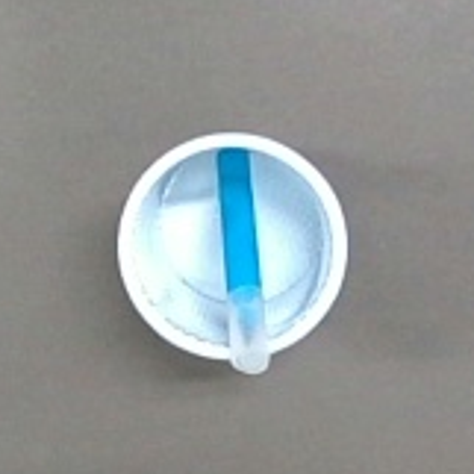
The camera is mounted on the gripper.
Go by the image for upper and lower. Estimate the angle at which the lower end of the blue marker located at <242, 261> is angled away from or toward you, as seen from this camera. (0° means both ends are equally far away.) Toward me by 43 degrees.
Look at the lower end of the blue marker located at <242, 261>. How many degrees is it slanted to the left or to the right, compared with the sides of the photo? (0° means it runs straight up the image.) To the right by 5 degrees.
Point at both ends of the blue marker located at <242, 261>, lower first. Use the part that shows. <251, 373> and <232, 148>
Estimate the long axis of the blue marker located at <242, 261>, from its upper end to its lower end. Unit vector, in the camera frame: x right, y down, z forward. x=0.06, y=0.72, z=-0.69
